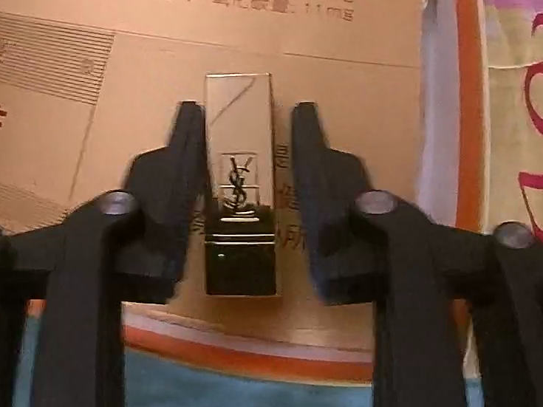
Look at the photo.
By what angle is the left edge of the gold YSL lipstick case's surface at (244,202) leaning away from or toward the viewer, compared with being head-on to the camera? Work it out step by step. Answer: Normal (right, down, forward): (-0.02, -0.05, -1.00)
Result: 4° away from the viewer.
